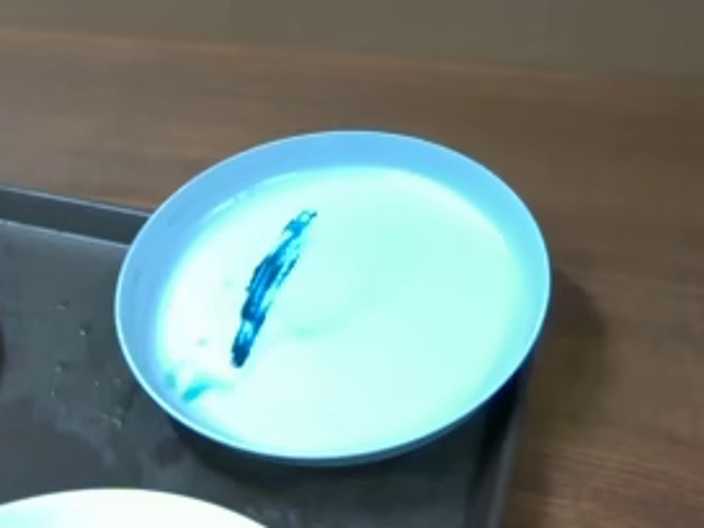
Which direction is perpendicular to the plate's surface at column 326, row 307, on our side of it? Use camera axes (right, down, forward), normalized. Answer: x=-0.06, y=-0.68, z=-0.73
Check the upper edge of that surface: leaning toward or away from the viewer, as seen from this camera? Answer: away from the viewer
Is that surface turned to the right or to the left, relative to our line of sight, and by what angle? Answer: 6 deg to the left
